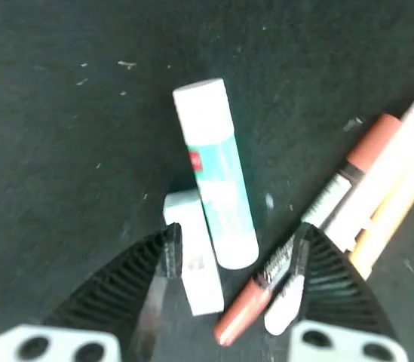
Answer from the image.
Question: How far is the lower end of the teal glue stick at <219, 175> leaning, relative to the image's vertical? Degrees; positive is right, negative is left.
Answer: 14

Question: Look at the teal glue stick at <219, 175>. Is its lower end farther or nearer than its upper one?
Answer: farther

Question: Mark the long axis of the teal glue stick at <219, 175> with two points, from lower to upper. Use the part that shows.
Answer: <242, 268> and <196, 82>

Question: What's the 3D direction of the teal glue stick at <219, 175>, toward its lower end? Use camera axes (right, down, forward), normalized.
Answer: [0.24, 0.91, 0.34]

